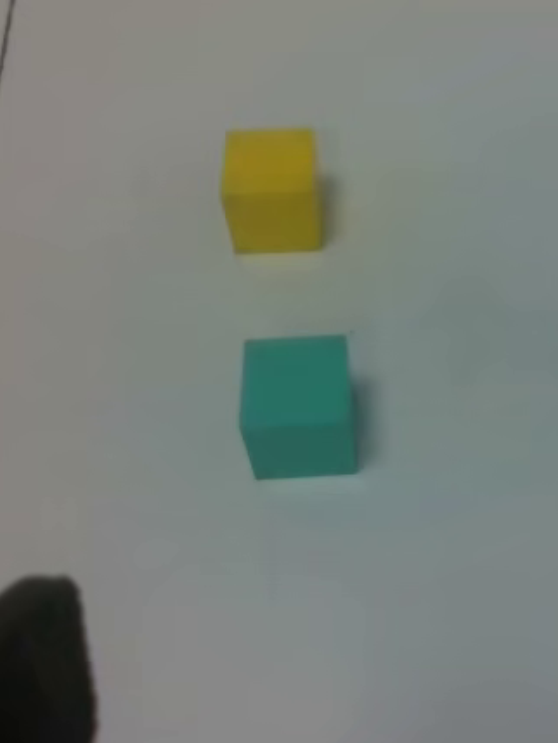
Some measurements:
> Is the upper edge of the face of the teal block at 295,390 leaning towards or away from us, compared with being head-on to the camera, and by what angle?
32° away from us.
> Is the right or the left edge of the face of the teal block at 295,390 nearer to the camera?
The right edge.
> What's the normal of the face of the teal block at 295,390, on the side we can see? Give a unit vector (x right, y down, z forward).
(-0.13, -0.55, -0.83)
